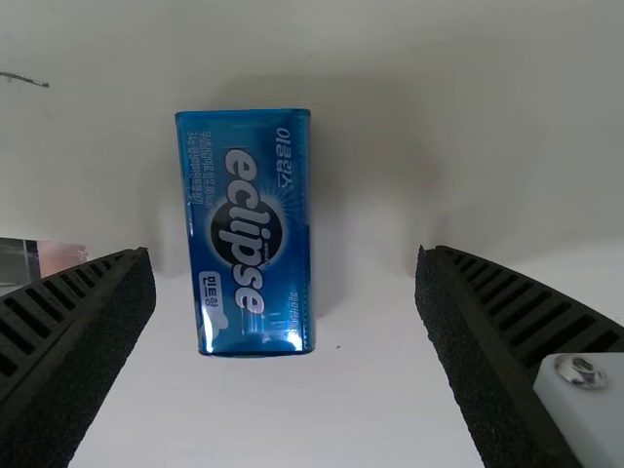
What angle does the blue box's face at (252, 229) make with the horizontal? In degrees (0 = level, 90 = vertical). 1 deg.
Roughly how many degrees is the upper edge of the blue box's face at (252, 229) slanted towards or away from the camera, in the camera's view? Towards by 12 deg.
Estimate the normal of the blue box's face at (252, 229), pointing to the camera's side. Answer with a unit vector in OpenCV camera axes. [0.02, 0.22, -0.98]
